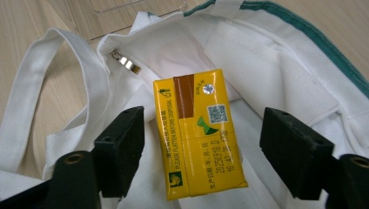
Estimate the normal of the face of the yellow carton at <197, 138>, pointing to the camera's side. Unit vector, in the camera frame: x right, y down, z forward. x=-0.05, y=-0.26, z=-0.96
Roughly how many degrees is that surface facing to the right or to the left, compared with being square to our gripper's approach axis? To the left by 4 degrees.
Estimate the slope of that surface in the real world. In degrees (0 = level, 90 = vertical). 7 degrees.
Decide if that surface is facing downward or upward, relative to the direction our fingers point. Upward.
